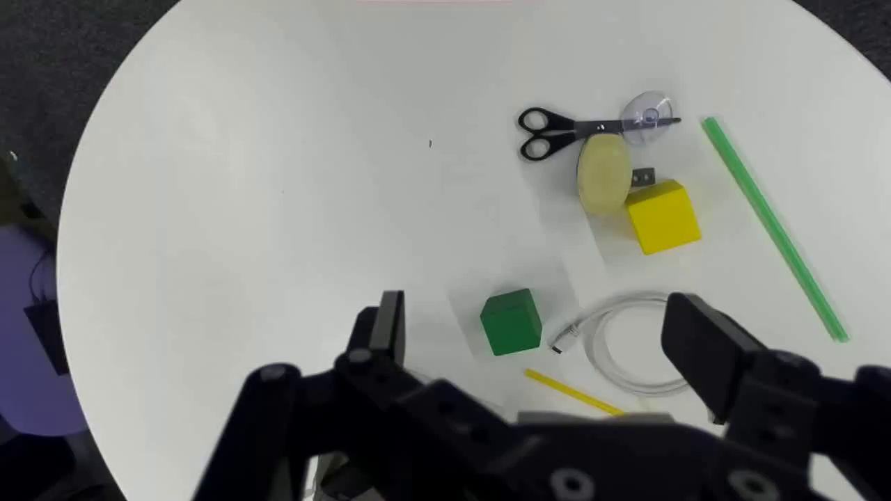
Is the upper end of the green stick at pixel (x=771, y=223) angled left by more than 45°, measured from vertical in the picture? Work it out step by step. Ends: upper (x=706, y=118); lower (x=844, y=342)
Result: No
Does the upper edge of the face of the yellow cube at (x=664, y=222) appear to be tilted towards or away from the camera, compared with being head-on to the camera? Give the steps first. Normal (right, down, forward): (-0.24, 0.29, -0.93)
Result: Towards the camera
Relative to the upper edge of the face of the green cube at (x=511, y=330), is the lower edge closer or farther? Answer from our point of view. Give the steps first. Normal (right, down, forward): (-0.23, 0.26, -0.94)
Result: Farther
